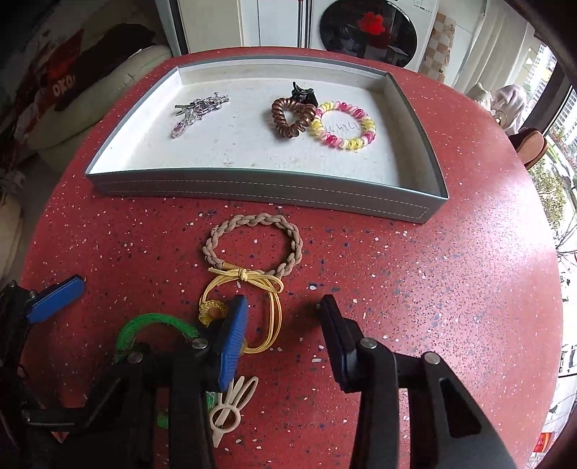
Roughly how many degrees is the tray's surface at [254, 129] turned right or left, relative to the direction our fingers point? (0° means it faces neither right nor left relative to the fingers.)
Left by 1 degree
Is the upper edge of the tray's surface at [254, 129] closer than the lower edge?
No
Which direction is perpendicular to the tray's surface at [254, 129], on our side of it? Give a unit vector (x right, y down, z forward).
x=0.01, y=-0.43, z=-0.90
